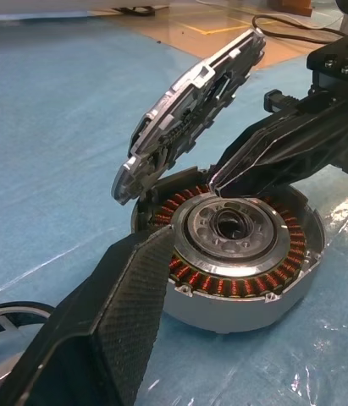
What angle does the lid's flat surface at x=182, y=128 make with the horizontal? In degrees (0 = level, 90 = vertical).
73°

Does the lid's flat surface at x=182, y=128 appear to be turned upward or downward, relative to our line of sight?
Downward

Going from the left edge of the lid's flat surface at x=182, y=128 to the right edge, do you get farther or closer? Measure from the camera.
Farther

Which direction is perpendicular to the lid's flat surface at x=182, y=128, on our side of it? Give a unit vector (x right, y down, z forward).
[0.75, 0.61, -0.26]

